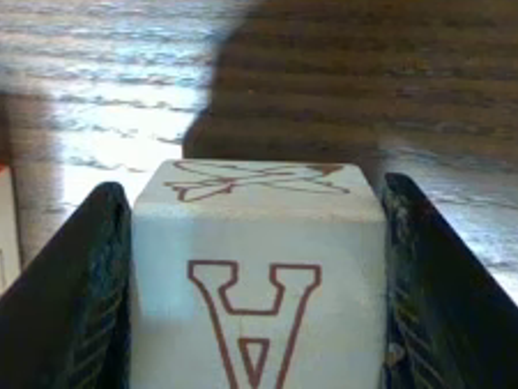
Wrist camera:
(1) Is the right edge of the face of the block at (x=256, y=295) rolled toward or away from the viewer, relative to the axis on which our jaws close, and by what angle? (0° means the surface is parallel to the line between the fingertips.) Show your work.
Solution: Normal (right, down, forward): x=0.03, y=0.18, z=-0.98
Line between the fingertips: x=1.00, y=0.00, z=0.02
Result: Away by 1 deg.
